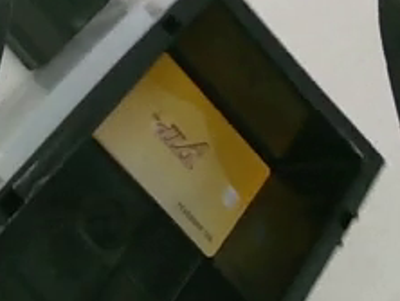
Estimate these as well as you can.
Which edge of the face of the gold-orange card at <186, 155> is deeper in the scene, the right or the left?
right
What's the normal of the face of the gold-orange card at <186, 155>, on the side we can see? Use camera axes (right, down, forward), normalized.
[0.45, -0.07, -0.89]
